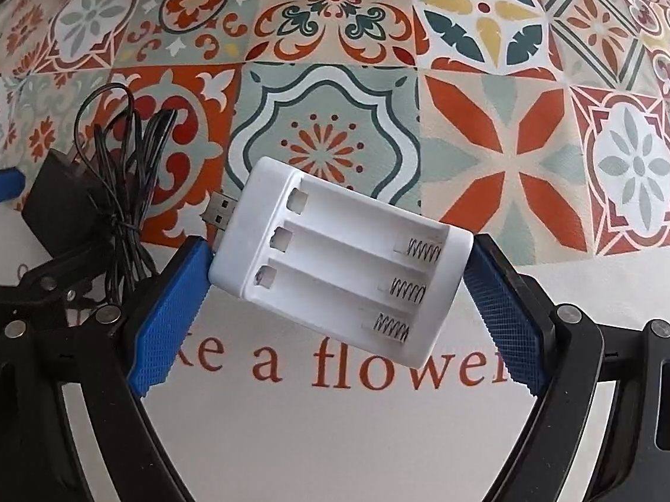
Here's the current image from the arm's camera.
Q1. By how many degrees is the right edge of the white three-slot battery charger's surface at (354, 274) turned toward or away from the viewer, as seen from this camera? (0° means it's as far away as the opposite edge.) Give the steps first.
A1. Normal (right, down, forward): [-0.09, -0.03, -1.00]
Result: 2° toward

